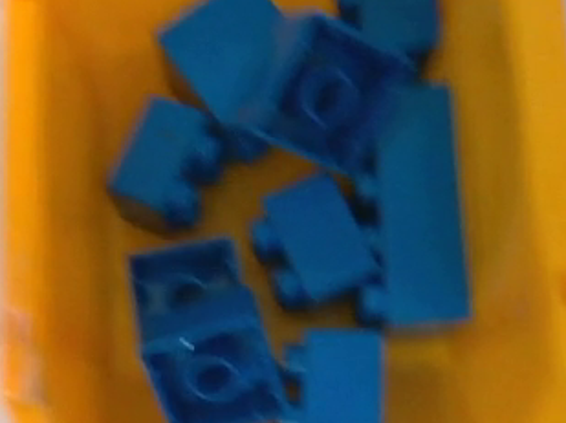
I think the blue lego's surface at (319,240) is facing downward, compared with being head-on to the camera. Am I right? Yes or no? No
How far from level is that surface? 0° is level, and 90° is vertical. 1 degree
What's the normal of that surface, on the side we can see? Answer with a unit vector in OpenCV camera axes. (-0.01, -0.31, -0.95)
